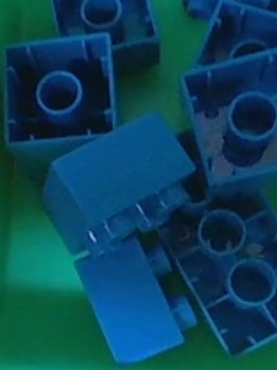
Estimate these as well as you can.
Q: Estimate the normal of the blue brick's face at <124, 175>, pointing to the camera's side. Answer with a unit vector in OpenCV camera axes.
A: (0.25, -0.31, -0.92)
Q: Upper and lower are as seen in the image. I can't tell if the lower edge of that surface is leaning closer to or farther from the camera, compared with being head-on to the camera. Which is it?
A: Closer.
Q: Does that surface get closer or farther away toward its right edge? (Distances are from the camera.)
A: Farther away.
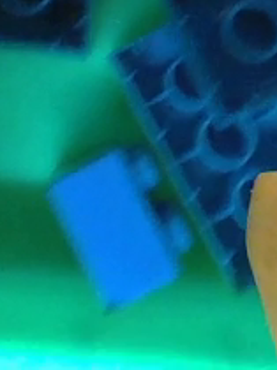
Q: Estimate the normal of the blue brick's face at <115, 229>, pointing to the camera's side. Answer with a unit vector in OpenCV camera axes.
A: (0.06, 0.10, -0.99)
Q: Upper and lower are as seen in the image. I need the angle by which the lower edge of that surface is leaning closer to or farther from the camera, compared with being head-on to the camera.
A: Farther by 9°.
